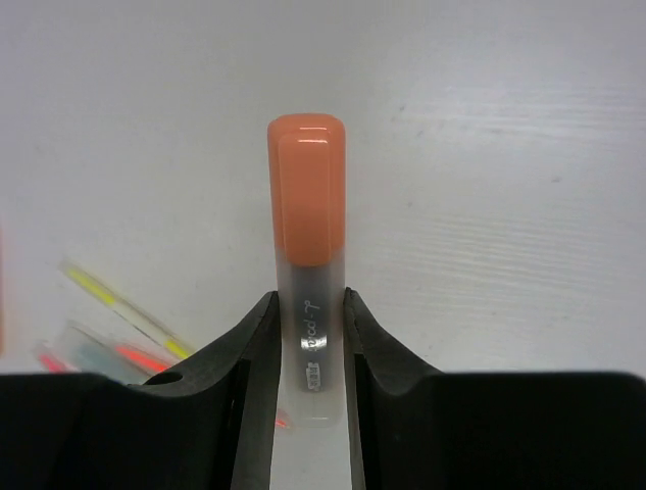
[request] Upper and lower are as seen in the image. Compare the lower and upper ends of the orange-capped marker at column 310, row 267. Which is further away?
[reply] The lower end.
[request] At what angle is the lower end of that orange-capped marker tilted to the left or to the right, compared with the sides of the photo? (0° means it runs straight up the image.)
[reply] 1 degree to the right.
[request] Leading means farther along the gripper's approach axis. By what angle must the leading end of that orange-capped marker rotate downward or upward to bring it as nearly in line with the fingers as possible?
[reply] Turn it 62 degrees downward.
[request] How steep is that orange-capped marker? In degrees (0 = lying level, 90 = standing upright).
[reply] 16 degrees.
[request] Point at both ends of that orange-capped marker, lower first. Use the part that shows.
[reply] column 313, row 425 and column 307, row 115
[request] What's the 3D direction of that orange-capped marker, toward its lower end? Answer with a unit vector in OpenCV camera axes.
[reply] (0.00, 0.93, 0.37)
